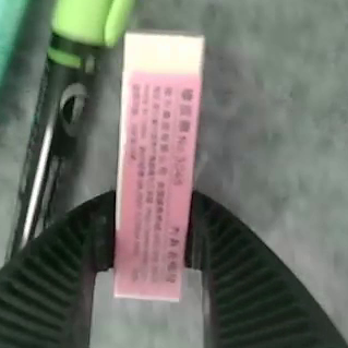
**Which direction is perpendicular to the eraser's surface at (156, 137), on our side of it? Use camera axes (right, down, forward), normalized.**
[-0.05, 0.42, -0.91]

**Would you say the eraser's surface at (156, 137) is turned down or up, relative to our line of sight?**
Down

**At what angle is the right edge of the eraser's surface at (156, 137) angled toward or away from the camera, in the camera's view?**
5° toward

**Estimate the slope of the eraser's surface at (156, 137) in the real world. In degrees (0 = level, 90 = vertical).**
5°

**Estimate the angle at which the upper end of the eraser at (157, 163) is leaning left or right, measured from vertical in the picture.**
5° right

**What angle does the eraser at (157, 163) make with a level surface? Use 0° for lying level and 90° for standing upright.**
4°

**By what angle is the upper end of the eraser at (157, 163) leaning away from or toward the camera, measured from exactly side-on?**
25° toward

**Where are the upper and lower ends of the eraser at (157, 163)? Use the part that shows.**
(169, 33) and (144, 299)

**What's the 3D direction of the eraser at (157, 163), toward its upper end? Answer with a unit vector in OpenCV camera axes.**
[0.10, -0.91, -0.41]

